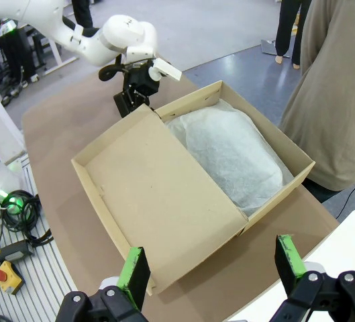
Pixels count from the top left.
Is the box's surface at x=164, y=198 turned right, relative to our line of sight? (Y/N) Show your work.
Normal (right, down, forward): x=-0.32, y=-0.36, z=-0.88
Result: N
